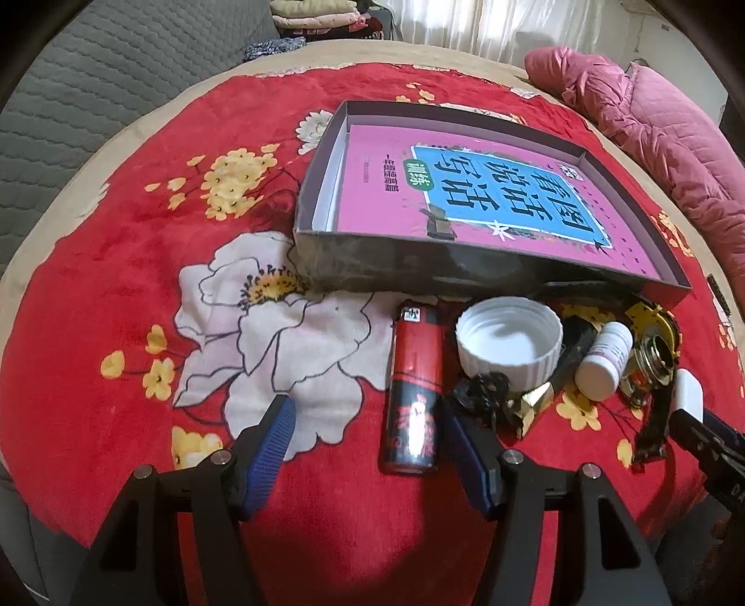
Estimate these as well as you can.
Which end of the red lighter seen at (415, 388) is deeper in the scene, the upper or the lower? Upper
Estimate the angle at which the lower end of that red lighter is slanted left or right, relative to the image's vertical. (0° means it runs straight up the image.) Left by 4 degrees
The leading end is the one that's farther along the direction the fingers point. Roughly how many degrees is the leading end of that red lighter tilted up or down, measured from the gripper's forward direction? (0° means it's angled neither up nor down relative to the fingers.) Up by 43 degrees
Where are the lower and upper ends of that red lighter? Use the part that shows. (407, 474) and (419, 302)
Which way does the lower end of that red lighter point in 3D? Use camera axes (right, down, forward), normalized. [-0.12, 0.80, -0.59]
